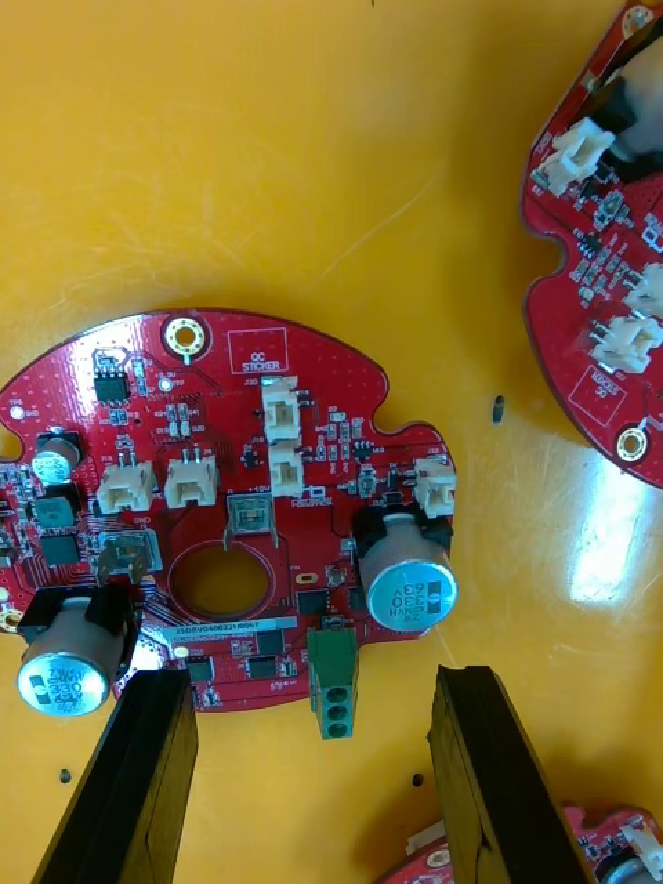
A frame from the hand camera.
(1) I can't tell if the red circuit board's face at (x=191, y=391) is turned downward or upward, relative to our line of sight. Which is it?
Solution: Downward
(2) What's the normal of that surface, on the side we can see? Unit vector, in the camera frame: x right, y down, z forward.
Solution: x=0.11, y=0.44, z=-0.89
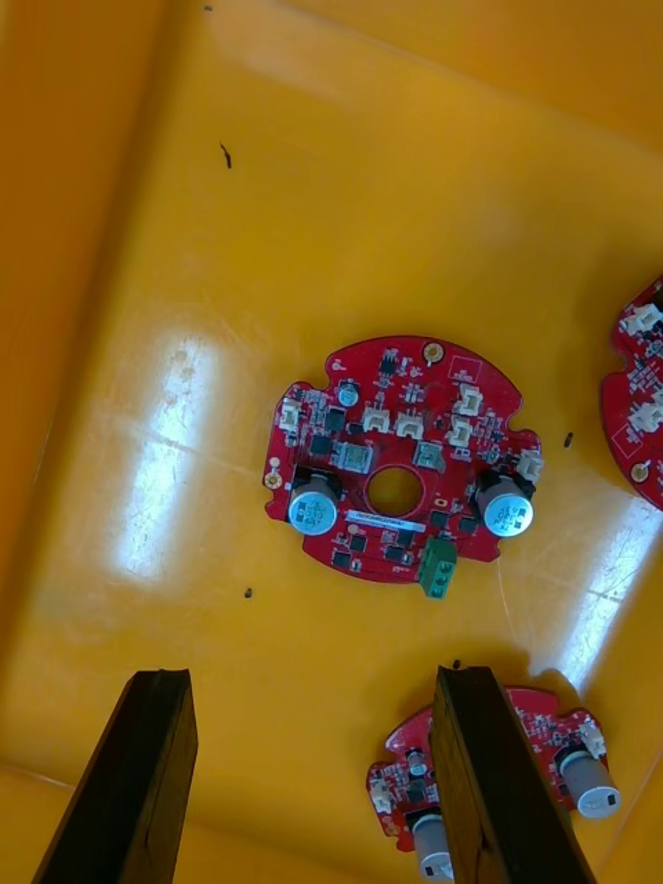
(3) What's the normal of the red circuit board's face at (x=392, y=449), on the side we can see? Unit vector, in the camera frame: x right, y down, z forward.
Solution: x=-0.02, y=0.35, z=-0.94
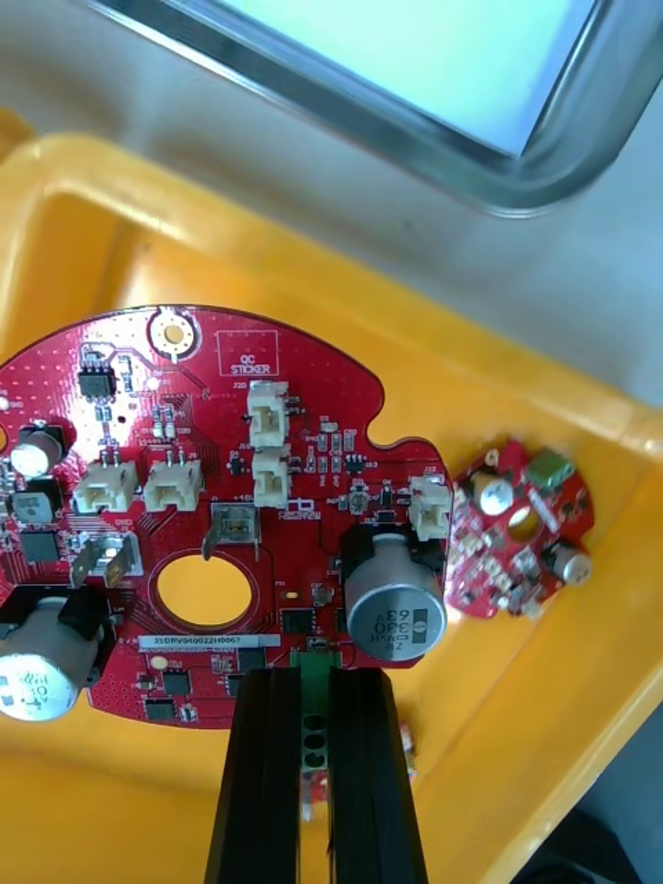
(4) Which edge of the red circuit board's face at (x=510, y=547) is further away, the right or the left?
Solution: The right edge
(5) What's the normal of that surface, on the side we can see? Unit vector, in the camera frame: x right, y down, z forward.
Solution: x=0.27, y=0.25, z=-0.93
